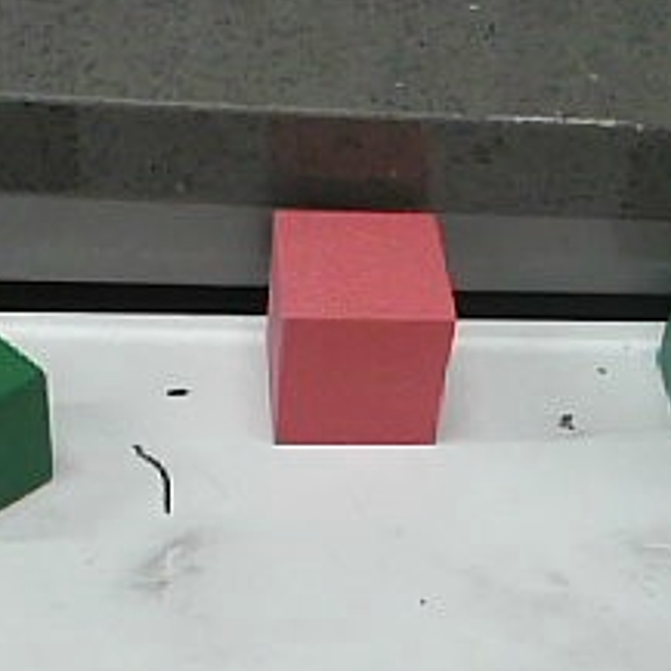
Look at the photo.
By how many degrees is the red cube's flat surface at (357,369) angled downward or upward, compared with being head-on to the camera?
down by 43 degrees
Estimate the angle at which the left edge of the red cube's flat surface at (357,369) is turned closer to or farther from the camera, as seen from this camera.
closer by 6 degrees
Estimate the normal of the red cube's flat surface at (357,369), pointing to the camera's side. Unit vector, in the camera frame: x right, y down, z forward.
[0.07, 0.66, -0.75]
